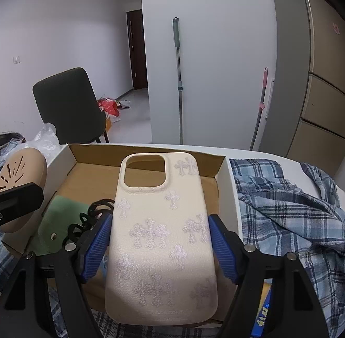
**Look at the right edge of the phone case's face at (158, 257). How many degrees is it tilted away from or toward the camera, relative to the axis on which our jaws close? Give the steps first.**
Normal (right, down, forward): [0.04, -0.69, -0.72]
Line between the fingertips: [1.00, 0.00, 0.09]
Result: toward by 2 degrees

